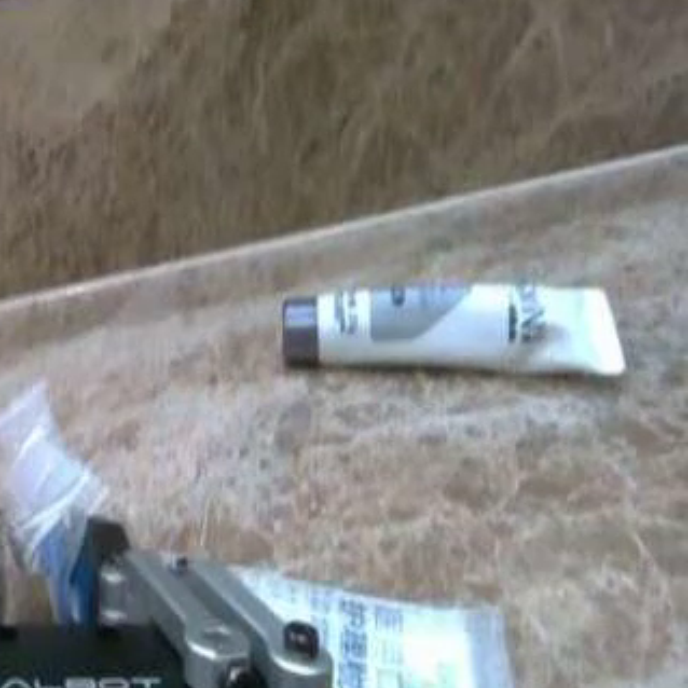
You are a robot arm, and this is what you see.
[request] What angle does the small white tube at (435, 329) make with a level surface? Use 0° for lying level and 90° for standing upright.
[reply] 26 deg
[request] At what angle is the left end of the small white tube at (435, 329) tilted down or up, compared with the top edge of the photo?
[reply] 0 deg
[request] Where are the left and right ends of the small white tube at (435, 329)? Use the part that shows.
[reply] (283, 328) and (624, 330)
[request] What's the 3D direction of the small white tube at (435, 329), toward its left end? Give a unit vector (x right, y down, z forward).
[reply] [-1.00, -0.01, -0.04]
